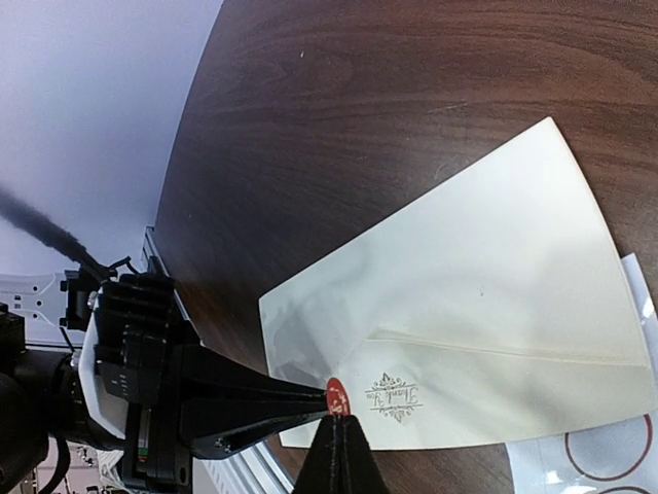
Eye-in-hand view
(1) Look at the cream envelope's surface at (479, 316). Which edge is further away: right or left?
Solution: the left edge
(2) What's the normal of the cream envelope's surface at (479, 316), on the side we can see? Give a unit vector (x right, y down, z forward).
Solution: [-0.76, -0.10, -0.65]
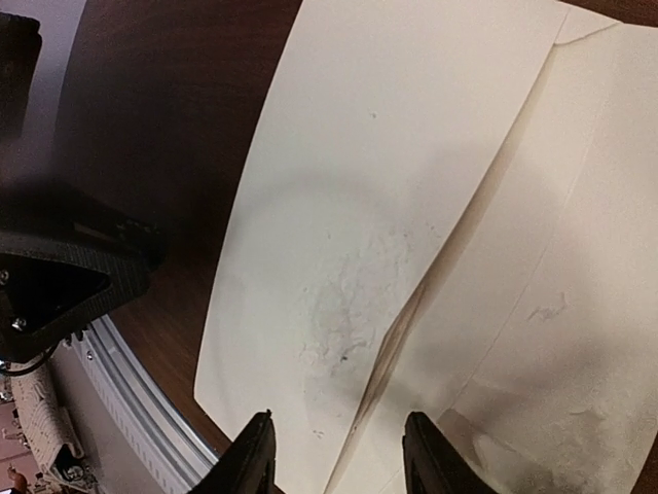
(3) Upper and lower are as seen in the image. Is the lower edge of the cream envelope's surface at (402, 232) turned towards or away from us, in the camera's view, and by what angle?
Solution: away from us by 3 degrees
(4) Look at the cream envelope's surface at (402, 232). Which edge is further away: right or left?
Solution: the left edge
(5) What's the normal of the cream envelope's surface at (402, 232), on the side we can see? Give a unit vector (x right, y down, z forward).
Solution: [-0.55, 0.08, -0.83]
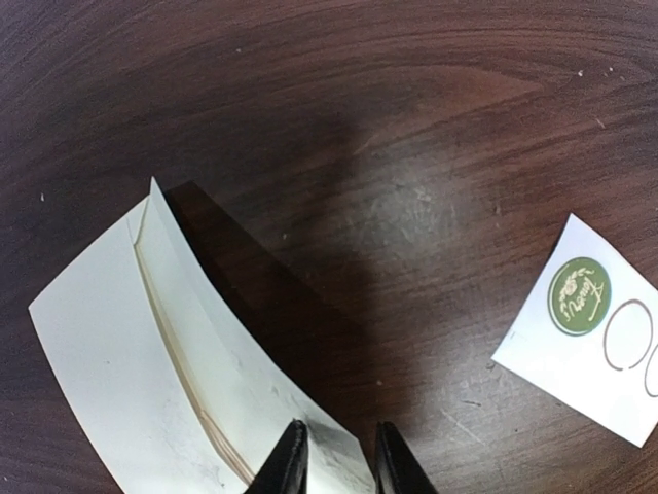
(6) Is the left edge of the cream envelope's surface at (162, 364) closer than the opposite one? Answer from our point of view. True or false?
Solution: false
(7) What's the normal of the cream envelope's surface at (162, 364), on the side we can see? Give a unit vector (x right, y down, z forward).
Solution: [-0.13, -0.02, -0.99]
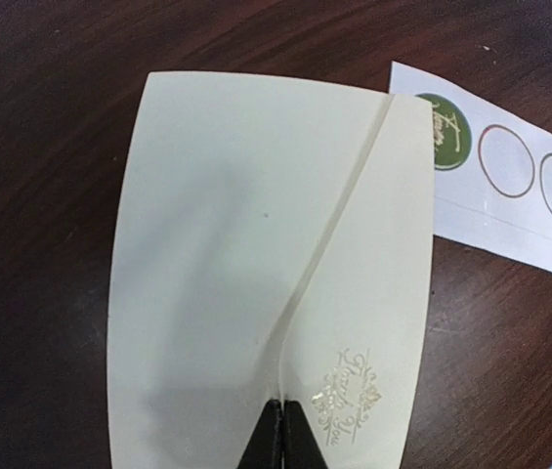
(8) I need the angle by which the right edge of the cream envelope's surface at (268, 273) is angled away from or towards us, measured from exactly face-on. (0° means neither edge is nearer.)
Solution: 0 degrees
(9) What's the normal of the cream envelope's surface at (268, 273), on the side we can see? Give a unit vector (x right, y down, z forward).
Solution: [0.02, -0.12, -0.99]
